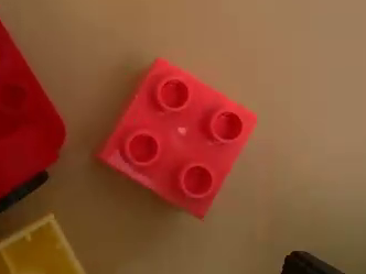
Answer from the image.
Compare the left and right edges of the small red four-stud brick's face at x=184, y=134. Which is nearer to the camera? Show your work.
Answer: Normal (right, down, forward): (0.30, -0.03, -0.95)
Result: the left edge
